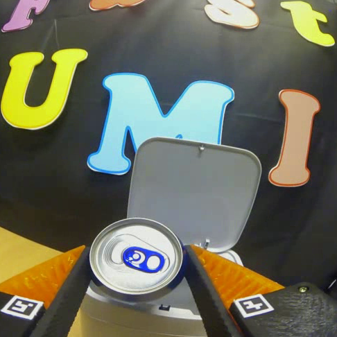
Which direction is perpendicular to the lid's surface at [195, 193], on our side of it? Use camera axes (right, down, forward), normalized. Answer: [-0.15, 0.20, -0.97]
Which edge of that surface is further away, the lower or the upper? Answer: lower
